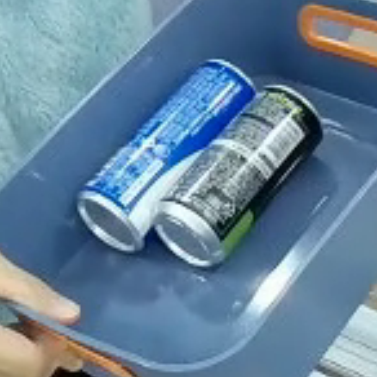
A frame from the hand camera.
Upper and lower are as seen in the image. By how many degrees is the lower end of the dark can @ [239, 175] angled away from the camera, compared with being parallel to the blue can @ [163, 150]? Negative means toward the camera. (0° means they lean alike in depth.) 0
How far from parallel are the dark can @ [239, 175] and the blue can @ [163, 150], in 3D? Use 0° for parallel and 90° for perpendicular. 2 deg
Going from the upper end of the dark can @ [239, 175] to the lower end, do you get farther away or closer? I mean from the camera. closer
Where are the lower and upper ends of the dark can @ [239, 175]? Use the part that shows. [173, 251] and [306, 99]
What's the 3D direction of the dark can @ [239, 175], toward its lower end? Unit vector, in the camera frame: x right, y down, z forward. x=-0.60, y=0.69, z=-0.40
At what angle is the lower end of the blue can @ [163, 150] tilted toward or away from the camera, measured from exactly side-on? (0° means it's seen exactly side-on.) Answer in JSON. {"direction": "toward", "degrees": 25}
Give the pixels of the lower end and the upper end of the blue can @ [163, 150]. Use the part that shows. [93, 233] and [236, 69]
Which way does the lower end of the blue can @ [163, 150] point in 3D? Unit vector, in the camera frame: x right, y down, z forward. x=-0.58, y=0.70, z=-0.41
